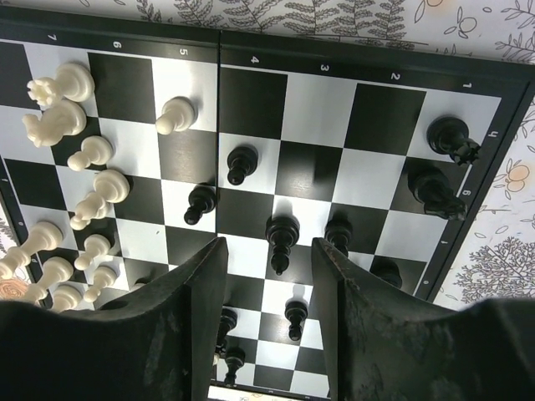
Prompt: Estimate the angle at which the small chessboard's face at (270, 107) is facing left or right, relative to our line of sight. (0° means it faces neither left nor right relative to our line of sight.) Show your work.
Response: Normal (right, down, forward): [-0.12, 0.49, -0.86]
Result: left by 6 degrees

